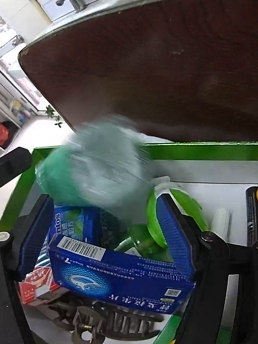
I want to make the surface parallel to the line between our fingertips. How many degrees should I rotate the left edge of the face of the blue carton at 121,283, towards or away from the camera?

Turn it 19° towards the camera

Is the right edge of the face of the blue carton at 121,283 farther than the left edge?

No

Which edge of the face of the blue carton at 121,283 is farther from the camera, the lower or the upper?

Lower

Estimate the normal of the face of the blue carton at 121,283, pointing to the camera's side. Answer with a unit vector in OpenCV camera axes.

x=-0.22, y=0.33, z=-0.92

